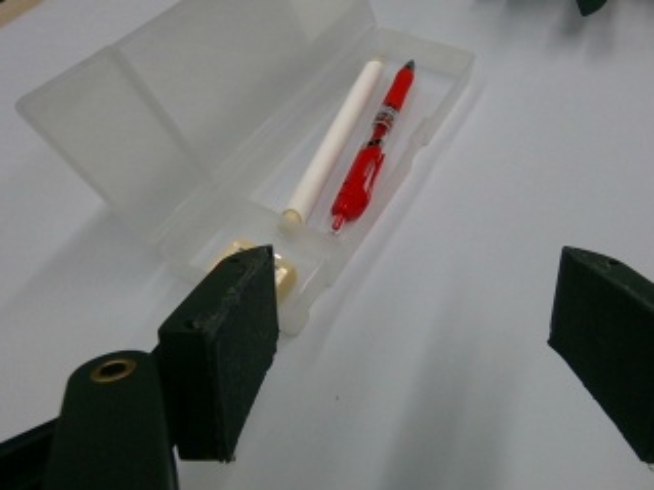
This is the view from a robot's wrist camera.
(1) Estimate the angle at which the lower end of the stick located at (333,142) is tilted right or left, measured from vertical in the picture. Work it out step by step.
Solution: Ends: lower (291,221); upper (377,59)
Result: left by 28 degrees
